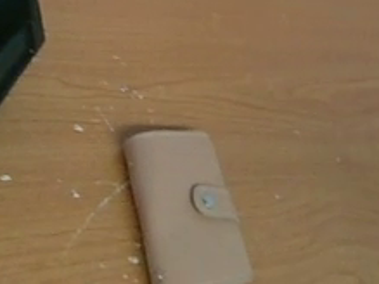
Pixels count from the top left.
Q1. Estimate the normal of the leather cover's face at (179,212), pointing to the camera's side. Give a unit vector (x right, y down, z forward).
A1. (0.56, -0.43, -0.71)

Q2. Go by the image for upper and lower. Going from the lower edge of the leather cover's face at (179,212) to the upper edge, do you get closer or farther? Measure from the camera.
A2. Farther.

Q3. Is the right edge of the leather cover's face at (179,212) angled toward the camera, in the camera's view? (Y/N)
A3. N

